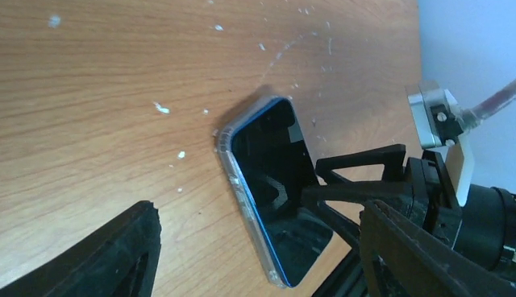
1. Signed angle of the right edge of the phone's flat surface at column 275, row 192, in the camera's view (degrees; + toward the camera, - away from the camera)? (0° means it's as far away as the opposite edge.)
-54
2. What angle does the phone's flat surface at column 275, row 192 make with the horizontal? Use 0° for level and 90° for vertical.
0 degrees
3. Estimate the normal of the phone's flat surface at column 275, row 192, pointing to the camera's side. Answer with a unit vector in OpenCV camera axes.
[0.77, 0.07, -0.64]
